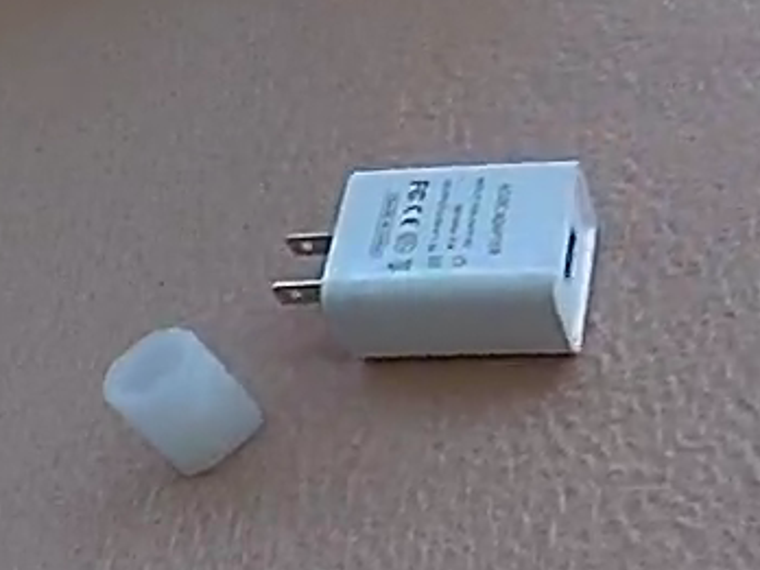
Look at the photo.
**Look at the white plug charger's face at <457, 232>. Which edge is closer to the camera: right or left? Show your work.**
Normal (right, down, forward): x=-0.32, y=-0.59, z=-0.74
Result: Right.

